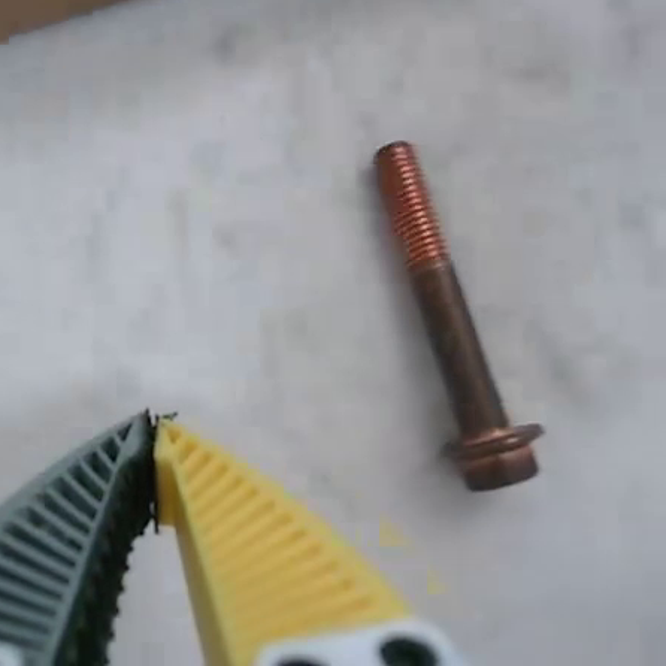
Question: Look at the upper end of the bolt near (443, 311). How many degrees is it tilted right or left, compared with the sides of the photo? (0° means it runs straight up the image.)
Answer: Left by 20°

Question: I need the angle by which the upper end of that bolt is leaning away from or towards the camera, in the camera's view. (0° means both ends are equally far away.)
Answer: Away from the camera by 7°

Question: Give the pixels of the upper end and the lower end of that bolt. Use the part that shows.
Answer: (384, 145) and (507, 487)

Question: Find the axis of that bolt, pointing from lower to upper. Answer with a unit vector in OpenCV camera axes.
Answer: (-0.29, -0.95, 0.14)

